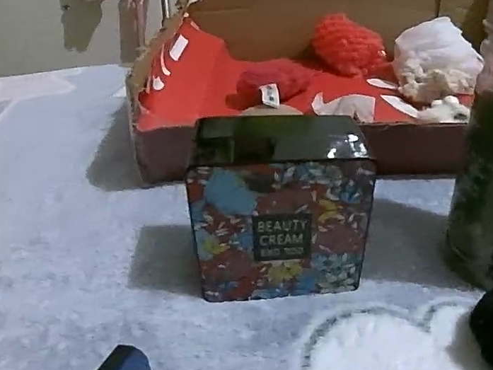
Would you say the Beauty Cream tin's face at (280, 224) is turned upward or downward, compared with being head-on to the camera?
downward
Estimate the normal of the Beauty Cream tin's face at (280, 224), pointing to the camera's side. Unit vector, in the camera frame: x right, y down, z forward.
(0.03, 0.51, -0.86)
